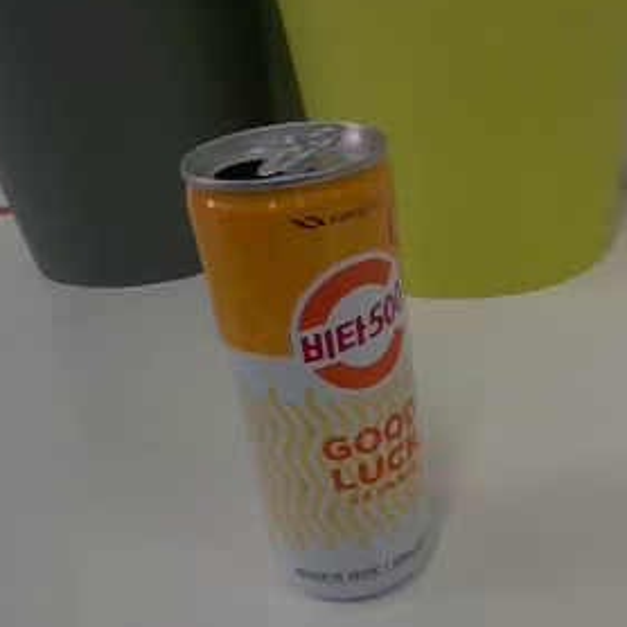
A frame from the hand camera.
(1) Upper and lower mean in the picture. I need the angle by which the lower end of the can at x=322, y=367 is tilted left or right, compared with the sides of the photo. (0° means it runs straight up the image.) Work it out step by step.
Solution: Ends: lower x=362, y=596; upper x=279, y=125
Result: right by 10°
